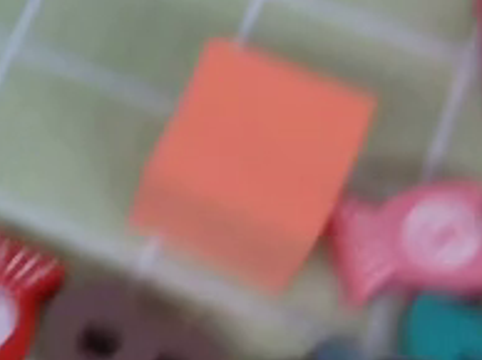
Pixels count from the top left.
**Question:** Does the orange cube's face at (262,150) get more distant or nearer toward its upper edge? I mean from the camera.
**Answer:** More distant.

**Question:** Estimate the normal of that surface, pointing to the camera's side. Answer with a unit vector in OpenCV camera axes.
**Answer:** [0.21, -0.40, -0.89]

